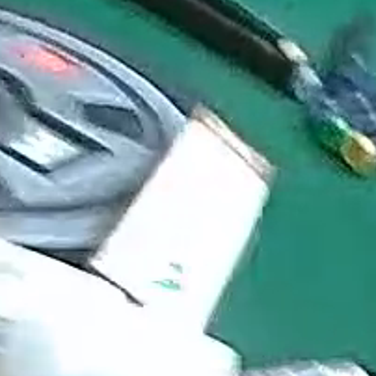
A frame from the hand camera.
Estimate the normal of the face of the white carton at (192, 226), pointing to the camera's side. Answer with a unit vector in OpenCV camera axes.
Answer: (0.58, -0.69, -0.44)
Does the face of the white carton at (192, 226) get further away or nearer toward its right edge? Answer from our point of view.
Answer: Further away
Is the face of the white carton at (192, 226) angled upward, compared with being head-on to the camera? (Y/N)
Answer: Y
